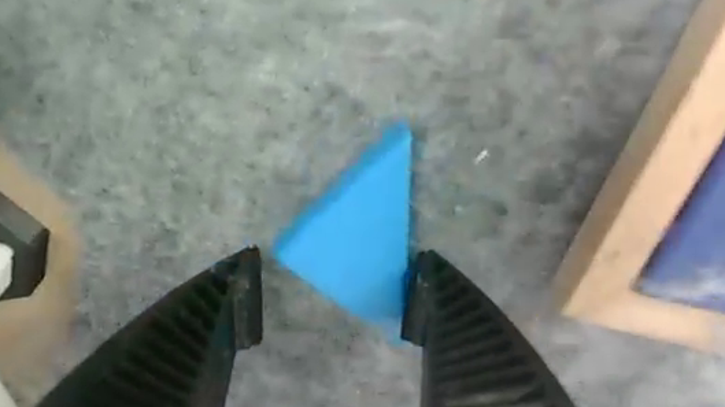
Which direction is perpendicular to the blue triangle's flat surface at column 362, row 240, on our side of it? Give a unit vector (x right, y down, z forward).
(0.10, 0.51, -0.85)
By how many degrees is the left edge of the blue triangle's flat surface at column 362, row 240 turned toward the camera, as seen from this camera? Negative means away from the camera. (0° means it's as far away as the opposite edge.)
7
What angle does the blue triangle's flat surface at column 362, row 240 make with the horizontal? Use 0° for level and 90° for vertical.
2°
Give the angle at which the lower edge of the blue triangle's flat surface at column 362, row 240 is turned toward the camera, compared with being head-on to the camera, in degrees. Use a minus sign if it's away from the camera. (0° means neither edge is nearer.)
-34
